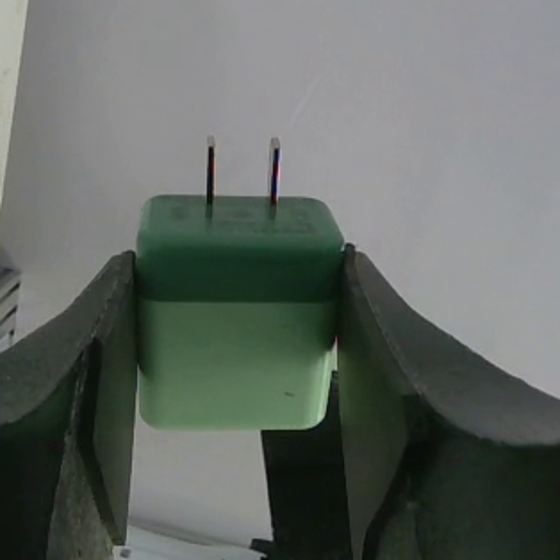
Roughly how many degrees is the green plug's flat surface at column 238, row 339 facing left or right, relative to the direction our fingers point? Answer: right by 6°
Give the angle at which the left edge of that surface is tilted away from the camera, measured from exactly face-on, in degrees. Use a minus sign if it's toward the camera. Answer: -5
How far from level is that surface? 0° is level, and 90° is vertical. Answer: 78°
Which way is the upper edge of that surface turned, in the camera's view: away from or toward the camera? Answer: toward the camera
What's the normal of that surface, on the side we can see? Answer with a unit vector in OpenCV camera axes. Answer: x=0.12, y=0.50, z=-0.86
